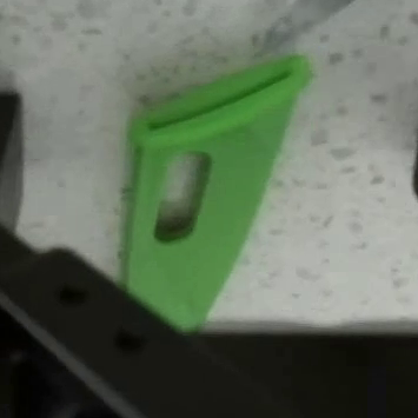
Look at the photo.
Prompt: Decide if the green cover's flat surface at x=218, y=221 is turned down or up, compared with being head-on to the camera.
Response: down

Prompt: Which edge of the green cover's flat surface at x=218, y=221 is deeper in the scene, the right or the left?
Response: the right edge

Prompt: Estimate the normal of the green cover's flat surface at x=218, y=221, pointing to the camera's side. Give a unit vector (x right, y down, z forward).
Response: x=0.27, y=0.72, z=-0.64

